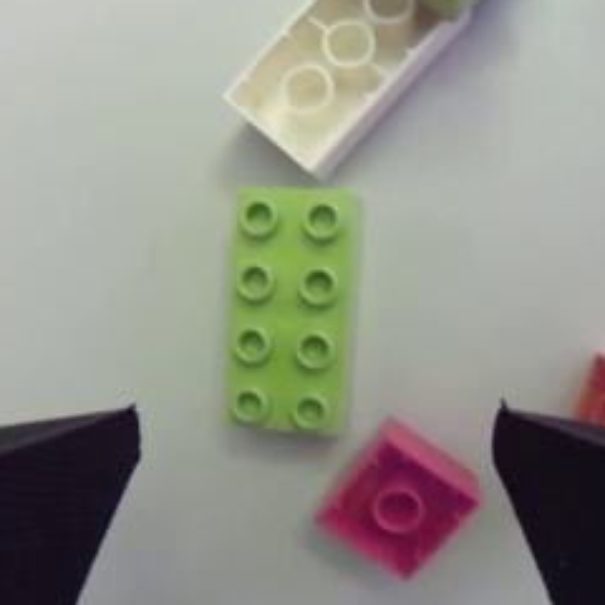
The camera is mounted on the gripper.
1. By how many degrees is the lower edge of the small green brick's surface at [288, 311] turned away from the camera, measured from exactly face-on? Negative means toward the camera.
4
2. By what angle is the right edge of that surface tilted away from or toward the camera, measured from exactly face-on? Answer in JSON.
{"direction": "toward", "degrees": 12}
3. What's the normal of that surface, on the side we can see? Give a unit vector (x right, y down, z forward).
x=-0.18, y=0.06, z=-0.98
